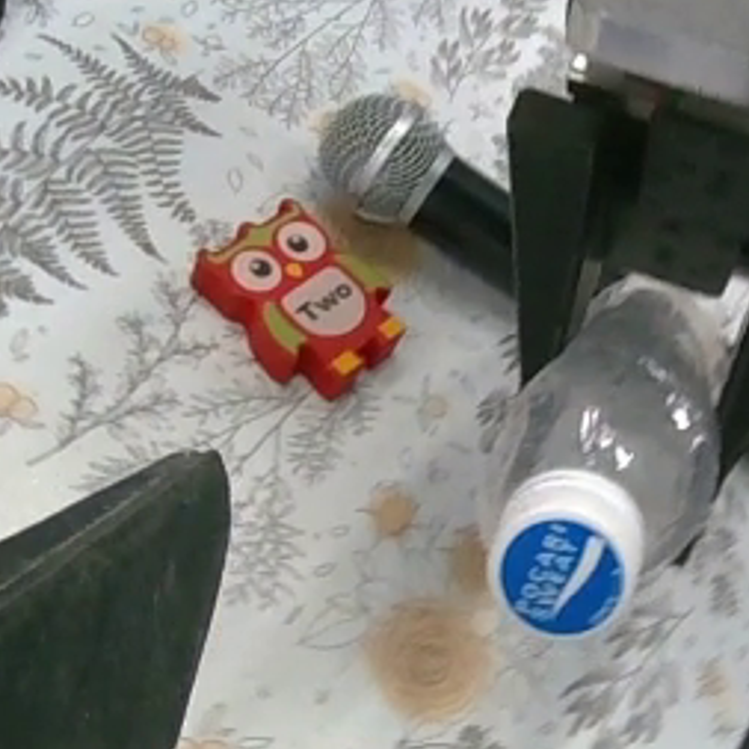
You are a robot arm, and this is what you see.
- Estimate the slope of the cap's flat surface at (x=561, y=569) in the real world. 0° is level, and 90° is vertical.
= 54°
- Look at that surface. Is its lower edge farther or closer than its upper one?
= farther
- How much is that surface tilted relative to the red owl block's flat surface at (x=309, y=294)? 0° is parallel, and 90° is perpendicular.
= 53°
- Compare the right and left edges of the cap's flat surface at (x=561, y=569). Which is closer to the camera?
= right
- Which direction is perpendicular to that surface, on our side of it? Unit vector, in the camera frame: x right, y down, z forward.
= [-0.28, 0.21, -0.94]
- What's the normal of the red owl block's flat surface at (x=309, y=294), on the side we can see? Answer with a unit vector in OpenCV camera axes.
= [0.28, -0.48, -0.83]
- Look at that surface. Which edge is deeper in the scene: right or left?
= right
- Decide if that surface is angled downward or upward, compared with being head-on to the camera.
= up
